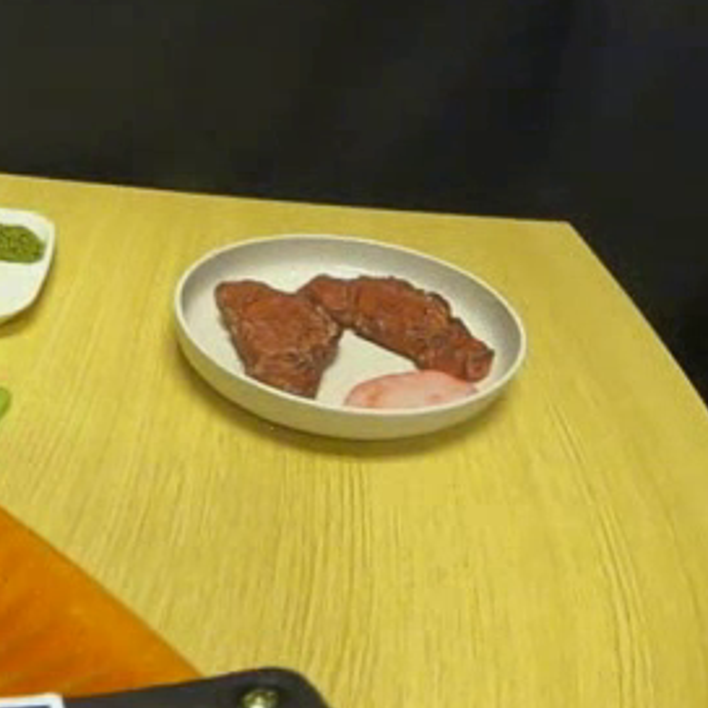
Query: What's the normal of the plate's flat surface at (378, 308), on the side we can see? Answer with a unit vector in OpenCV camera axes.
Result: [0.20, -0.80, -0.56]
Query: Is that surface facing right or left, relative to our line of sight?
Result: right
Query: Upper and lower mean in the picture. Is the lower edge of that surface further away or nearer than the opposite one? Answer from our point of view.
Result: nearer
